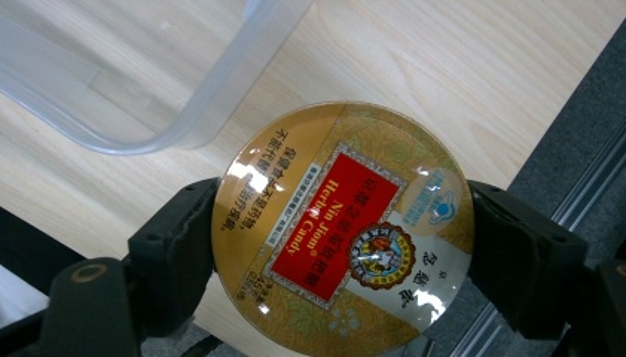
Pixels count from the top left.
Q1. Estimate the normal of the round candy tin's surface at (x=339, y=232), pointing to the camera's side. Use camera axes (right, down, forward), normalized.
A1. [0.03, 0.10, -0.99]

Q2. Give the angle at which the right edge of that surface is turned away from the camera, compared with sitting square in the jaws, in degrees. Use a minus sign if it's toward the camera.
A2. 1

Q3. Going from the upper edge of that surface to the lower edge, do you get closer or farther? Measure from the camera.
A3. Farther

